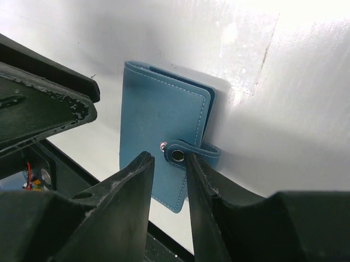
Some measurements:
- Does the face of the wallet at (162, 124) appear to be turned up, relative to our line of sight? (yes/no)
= no
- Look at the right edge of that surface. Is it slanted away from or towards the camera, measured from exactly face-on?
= towards the camera
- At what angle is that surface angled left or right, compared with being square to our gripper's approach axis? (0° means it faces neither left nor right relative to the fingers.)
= 37° left
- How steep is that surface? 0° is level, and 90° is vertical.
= 1°
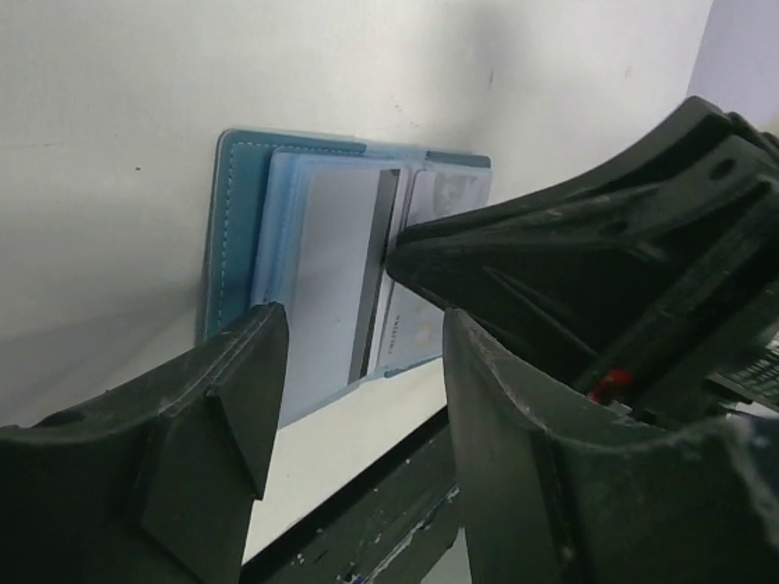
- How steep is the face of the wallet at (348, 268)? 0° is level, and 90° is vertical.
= 1°
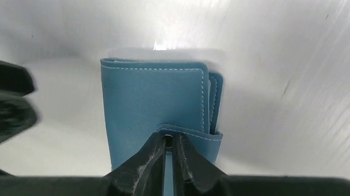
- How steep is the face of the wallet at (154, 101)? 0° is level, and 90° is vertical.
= 3°
